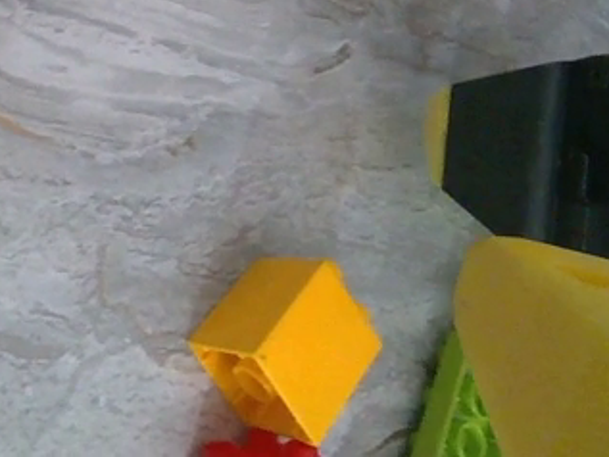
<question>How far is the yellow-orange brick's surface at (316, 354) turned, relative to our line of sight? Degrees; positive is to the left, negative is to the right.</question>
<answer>-43</answer>
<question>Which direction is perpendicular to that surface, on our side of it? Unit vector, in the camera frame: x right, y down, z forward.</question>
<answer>(0.68, -0.05, -0.73)</answer>
